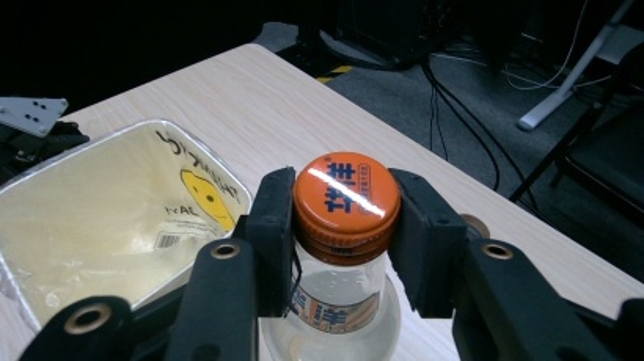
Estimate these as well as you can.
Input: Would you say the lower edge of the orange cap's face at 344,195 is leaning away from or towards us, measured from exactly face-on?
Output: towards
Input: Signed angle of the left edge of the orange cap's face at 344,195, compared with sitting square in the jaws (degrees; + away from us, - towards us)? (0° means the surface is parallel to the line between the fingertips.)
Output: 0
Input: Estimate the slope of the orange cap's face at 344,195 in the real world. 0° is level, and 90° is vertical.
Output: 5°
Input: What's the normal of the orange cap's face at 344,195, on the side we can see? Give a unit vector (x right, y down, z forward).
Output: (0.03, -0.69, -0.72)
